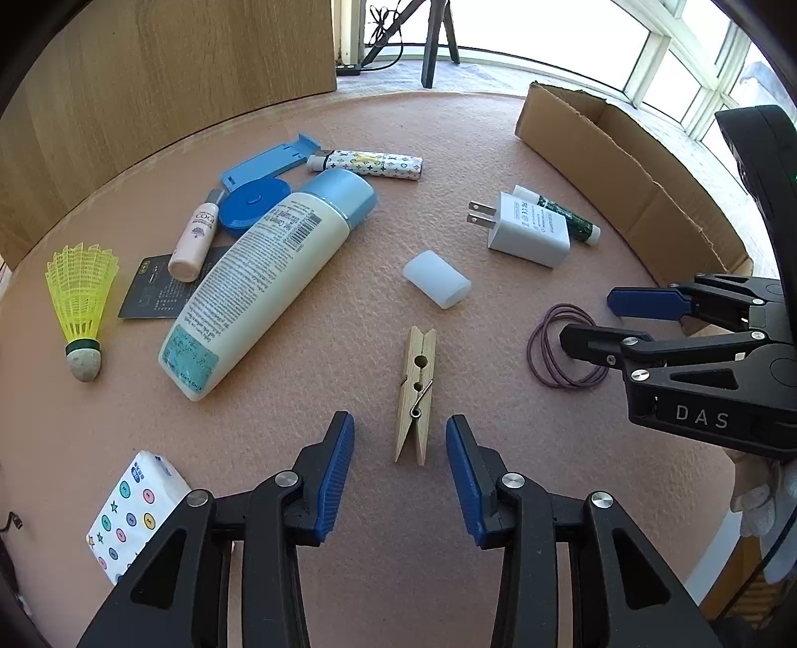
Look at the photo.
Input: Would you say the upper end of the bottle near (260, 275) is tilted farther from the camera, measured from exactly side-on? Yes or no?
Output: Yes.
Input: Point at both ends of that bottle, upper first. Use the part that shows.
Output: (363, 178) and (174, 386)
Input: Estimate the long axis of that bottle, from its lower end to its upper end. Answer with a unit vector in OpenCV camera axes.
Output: [0.55, -0.75, 0.36]
